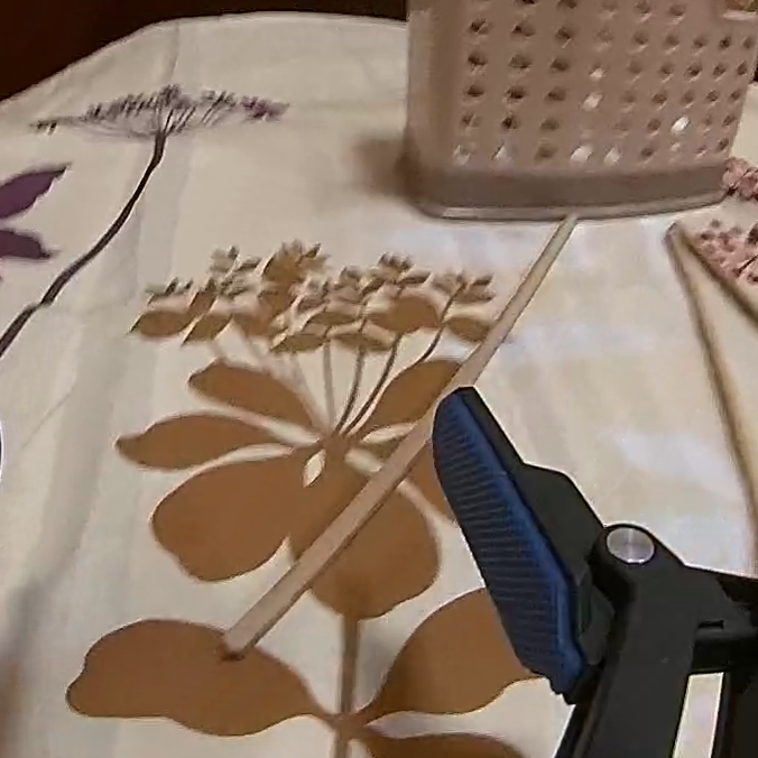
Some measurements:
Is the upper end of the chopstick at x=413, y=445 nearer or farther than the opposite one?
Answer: farther
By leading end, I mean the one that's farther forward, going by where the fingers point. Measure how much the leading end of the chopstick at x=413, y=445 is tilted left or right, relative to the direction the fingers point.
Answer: 45 degrees right
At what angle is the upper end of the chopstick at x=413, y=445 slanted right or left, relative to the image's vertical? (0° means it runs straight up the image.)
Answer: 39 degrees right
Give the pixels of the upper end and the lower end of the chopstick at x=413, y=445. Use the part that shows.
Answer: x=574, y=215 and x=225, y=653
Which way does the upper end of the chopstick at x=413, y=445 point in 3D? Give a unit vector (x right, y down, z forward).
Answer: (0.52, -0.57, 0.64)
